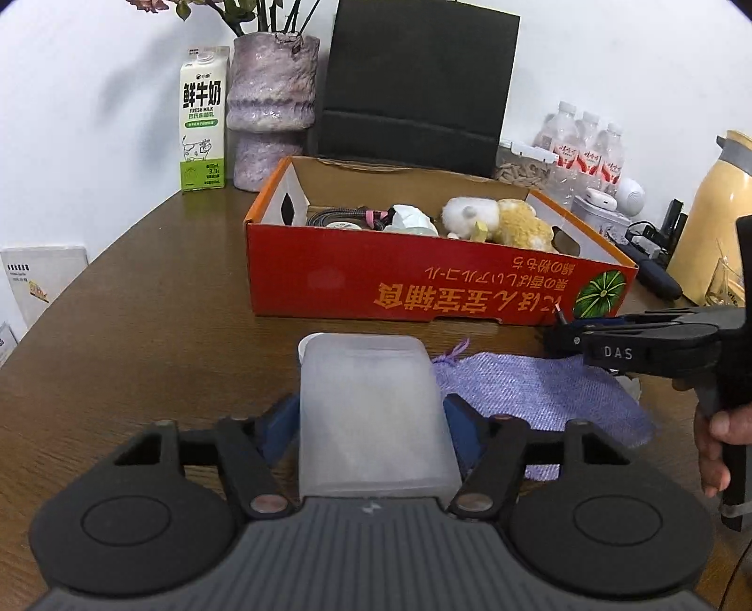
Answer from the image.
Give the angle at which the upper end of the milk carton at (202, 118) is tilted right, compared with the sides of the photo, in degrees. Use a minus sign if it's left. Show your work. Ends: upper (207, 46); lower (202, 190)
Result: 2
